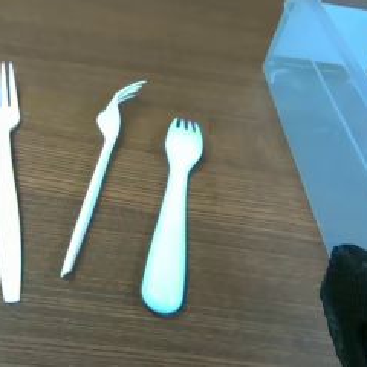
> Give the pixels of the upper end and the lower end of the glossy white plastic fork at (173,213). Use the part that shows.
(186,119) and (159,313)
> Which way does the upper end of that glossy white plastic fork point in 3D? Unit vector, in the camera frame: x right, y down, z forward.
(0.10, -0.71, 0.70)
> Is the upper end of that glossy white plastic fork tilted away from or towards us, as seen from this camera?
away
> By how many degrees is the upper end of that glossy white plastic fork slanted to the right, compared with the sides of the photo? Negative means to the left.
8
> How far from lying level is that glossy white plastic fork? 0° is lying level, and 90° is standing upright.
1 degree
